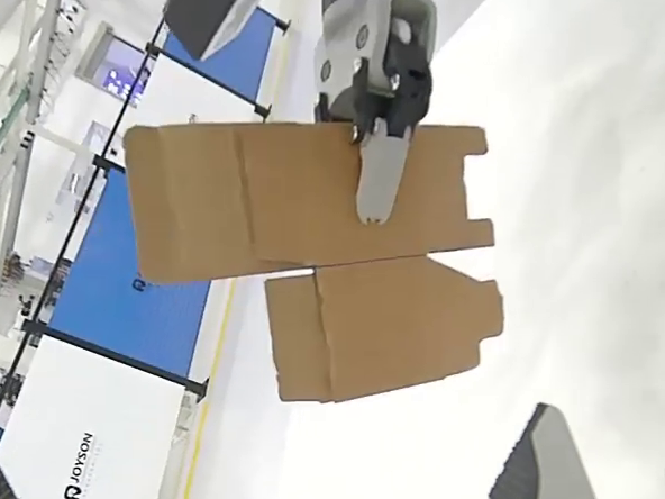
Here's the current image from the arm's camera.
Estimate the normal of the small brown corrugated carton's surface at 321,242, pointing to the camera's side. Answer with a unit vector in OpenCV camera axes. (0.51, -0.18, -0.84)
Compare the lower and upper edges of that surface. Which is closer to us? Lower.
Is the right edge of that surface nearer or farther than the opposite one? Farther.
